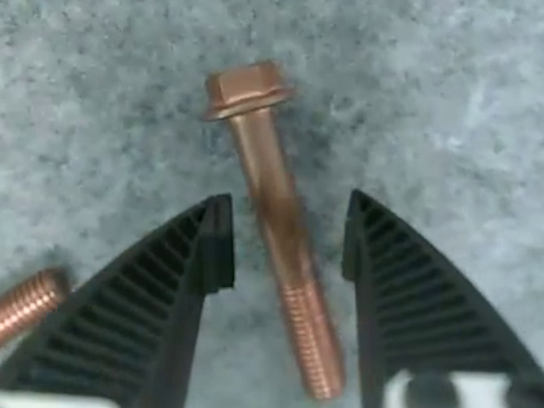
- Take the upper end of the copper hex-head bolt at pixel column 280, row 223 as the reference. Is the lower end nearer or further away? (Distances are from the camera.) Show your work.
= Ends: lower column 328, row 398; upper column 237, row 67
Axis, upper to lower (right, down, forward): x=0.26, y=0.94, z=0.23
Result: further away
